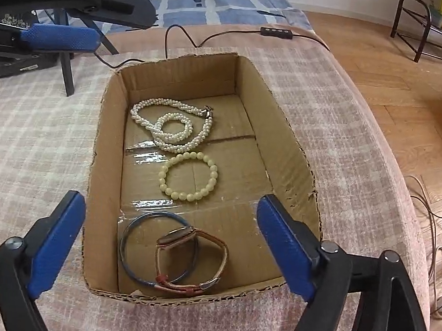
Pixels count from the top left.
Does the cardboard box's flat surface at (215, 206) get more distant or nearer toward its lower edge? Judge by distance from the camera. Nearer
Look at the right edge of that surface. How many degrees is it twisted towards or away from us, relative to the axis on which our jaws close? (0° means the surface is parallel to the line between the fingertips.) Towards by 7 deg
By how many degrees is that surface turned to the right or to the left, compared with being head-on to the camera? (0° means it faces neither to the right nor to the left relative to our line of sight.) Right by 3 deg
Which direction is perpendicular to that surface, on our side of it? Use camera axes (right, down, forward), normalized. (0.05, -0.57, -0.82)
